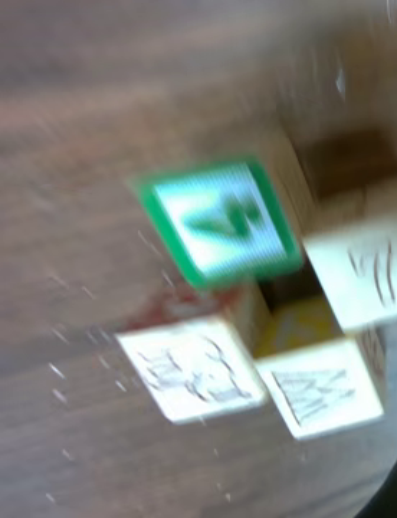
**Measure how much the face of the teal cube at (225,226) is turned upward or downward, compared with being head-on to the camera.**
22 degrees down

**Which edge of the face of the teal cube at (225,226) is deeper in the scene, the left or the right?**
left

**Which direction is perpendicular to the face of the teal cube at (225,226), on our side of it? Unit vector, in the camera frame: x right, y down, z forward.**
[-0.34, 0.42, -0.84]

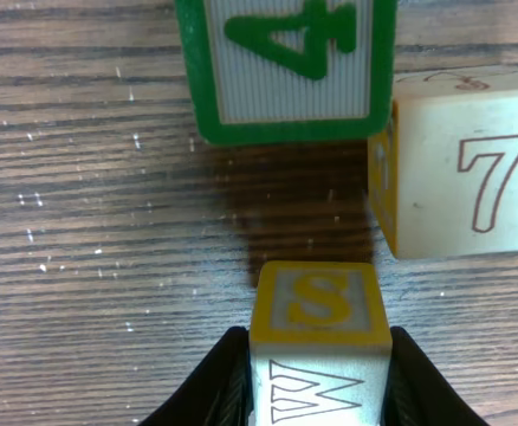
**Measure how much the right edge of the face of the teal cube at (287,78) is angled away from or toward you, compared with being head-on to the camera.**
2 degrees toward

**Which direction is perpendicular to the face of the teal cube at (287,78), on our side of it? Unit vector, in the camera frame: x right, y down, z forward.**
[-0.10, 0.45, -0.89]

